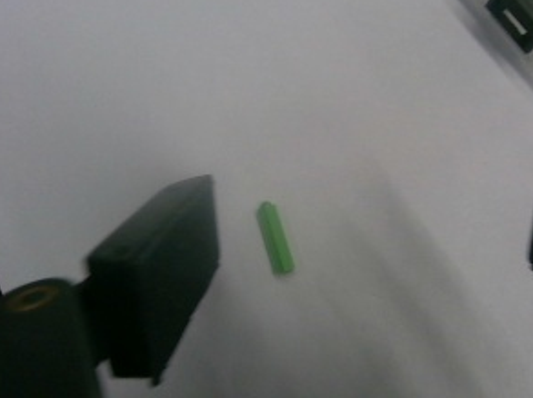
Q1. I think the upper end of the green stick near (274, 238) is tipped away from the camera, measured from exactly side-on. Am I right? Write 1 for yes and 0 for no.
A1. 1

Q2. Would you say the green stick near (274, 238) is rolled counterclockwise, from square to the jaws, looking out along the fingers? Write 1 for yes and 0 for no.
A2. 1

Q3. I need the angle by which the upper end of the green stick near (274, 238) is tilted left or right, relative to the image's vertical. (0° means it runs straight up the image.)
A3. 17 degrees left

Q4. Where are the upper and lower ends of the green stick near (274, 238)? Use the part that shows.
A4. (263, 202) and (286, 274)

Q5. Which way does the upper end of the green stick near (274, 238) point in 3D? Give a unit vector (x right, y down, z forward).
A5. x=-0.29, y=-0.92, z=0.28

